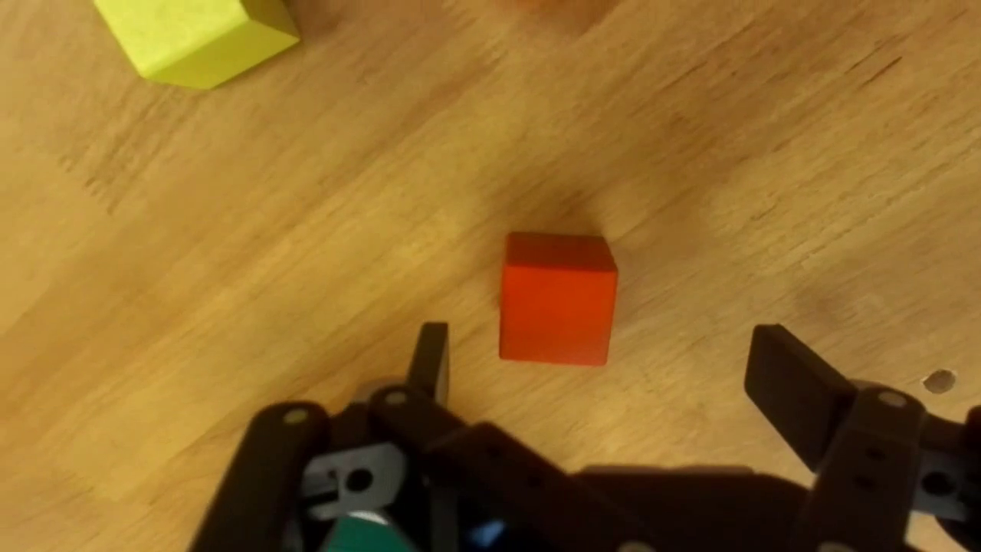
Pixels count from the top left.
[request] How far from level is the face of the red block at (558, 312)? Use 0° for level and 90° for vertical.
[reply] 2 degrees
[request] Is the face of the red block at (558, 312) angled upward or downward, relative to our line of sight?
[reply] downward
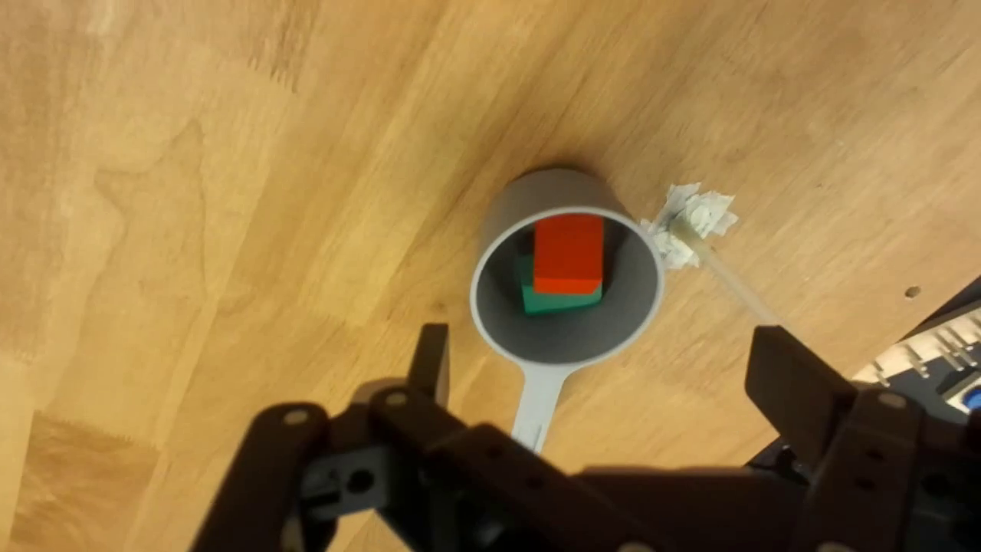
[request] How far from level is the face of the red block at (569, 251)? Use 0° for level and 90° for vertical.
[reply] 51 degrees
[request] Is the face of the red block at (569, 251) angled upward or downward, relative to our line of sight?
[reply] upward
